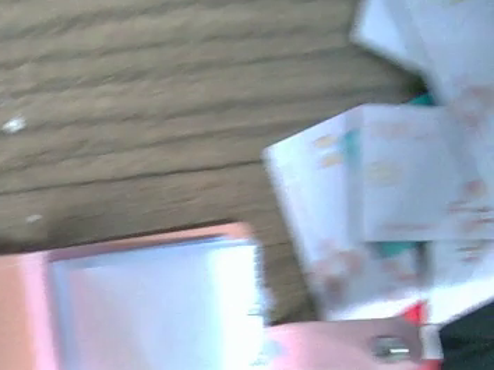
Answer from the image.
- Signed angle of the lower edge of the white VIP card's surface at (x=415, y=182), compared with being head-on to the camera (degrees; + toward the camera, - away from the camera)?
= 11
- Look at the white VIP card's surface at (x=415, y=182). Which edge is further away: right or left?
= Right.
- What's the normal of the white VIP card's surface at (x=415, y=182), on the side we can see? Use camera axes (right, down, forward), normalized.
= (0.53, -0.16, -0.83)
